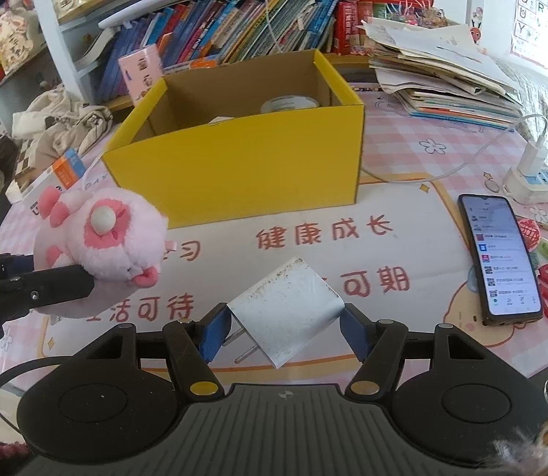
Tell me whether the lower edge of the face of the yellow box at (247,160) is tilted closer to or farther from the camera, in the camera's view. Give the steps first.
Normal (right, down, forward): x=0.06, y=0.79, z=-0.61
Result: Farther from the camera
